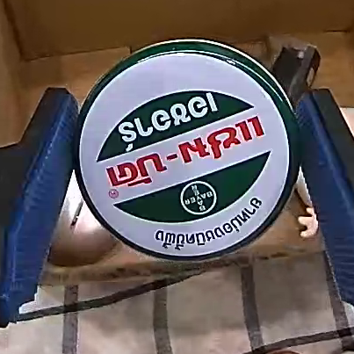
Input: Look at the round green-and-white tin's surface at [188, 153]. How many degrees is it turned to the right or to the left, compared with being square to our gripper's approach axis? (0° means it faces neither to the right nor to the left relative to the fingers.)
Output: Left by 6 degrees
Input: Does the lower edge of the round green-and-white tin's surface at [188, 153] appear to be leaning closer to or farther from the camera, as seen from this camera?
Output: Farther
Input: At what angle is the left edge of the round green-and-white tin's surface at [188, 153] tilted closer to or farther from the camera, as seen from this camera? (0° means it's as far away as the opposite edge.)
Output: Farther by 5 degrees
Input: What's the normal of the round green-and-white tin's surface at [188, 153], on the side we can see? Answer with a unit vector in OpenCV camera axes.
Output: x=-0.10, y=0.22, z=-0.97
